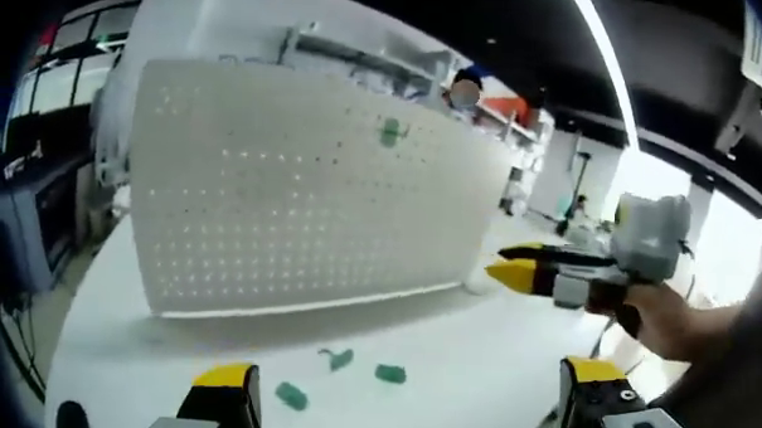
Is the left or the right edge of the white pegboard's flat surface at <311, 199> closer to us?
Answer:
left
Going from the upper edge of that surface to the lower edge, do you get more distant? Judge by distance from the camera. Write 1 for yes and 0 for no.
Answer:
1
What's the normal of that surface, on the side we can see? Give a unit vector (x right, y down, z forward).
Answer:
[0.48, 0.36, -0.80]
